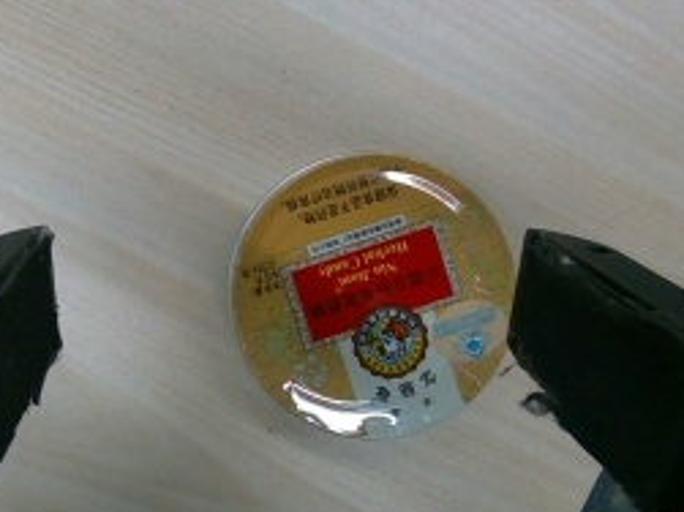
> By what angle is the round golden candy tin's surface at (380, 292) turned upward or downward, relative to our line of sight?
7 deg downward
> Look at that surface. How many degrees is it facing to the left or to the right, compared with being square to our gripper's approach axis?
1 deg to the right
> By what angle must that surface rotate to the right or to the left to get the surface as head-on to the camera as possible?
turn it 16 deg to the left
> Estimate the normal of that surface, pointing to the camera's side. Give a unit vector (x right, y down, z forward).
(0.21, 0.06, -0.98)
